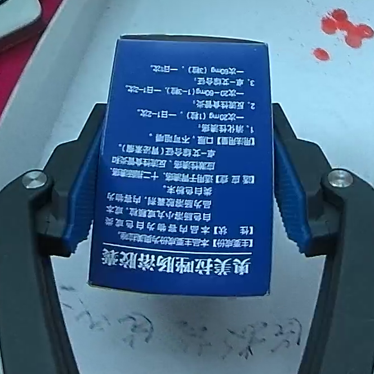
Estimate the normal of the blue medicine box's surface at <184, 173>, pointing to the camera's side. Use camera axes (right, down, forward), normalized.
[-0.03, -0.08, -1.00]

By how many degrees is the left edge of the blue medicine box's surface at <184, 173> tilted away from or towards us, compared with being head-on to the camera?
2° away from us

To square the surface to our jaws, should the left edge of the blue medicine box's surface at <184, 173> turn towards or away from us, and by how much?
turn it 3° towards us

